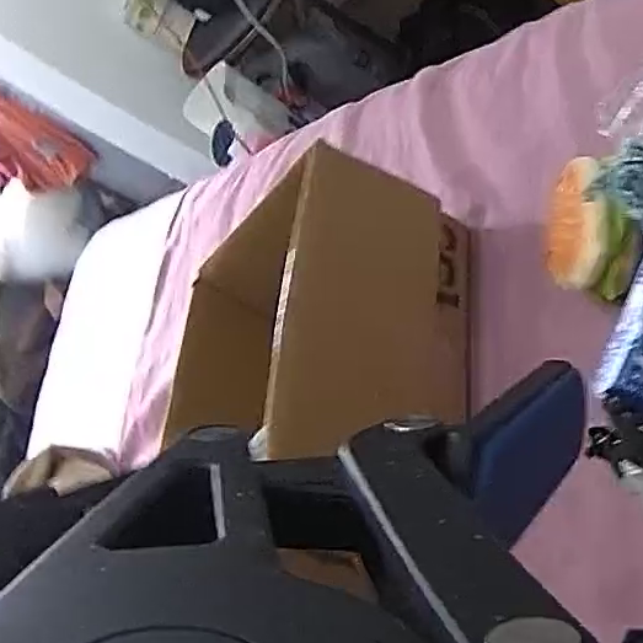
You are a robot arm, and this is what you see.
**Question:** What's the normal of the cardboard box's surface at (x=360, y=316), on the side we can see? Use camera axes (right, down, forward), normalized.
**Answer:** x=0.43, y=-0.47, z=-0.77

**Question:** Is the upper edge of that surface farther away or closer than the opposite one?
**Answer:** Farther away.

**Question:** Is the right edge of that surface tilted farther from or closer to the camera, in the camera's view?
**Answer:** Farther.

